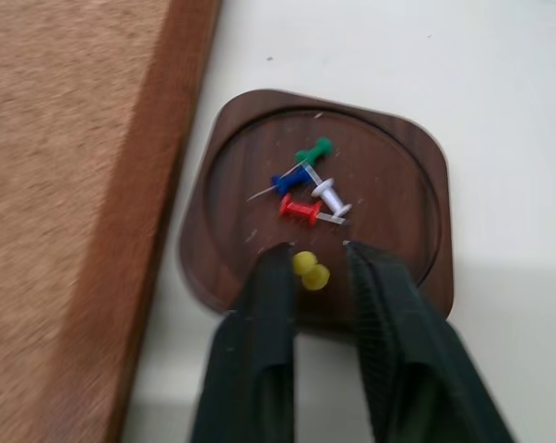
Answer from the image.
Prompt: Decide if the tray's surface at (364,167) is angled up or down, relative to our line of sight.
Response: Up.

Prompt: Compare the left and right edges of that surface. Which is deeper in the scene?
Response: Right.

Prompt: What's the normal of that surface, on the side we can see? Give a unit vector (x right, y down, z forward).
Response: x=0.11, y=-0.46, z=-0.88

